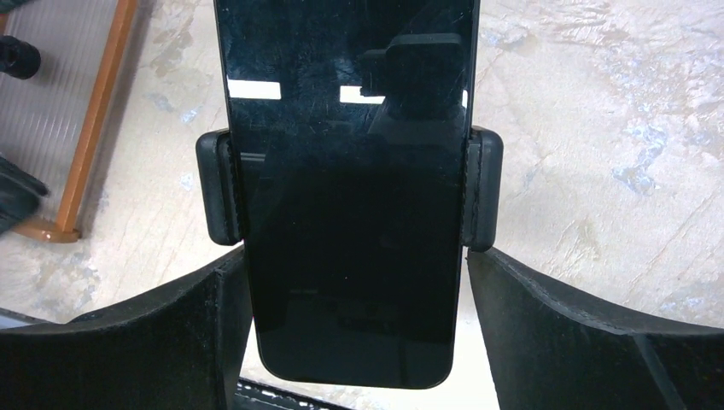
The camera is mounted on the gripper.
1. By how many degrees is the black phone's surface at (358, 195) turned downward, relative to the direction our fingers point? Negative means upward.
-33
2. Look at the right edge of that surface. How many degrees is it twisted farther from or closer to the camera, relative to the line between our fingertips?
5 deg closer to the camera.
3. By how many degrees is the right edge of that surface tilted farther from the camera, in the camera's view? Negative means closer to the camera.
-7
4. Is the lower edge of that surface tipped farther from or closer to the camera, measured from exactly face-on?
Farther from the camera.
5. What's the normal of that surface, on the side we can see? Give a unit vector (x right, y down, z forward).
[-0.10, 0.30, -0.95]
